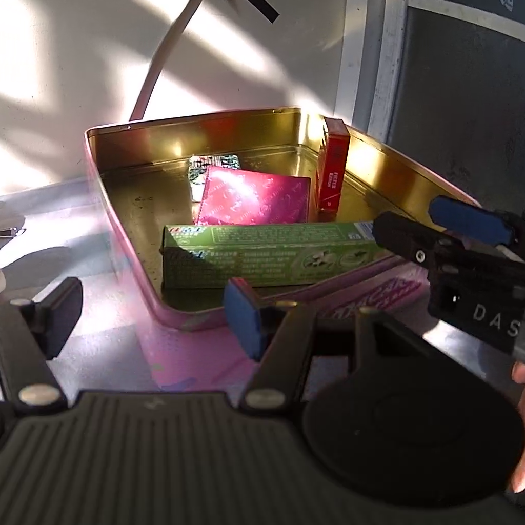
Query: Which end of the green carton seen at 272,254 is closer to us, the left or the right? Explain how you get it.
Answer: Ends: right 382,249; left 161,256
Axis, left to right (right, down, forward): (0.98, -0.02, 0.21)
Result: The left end.
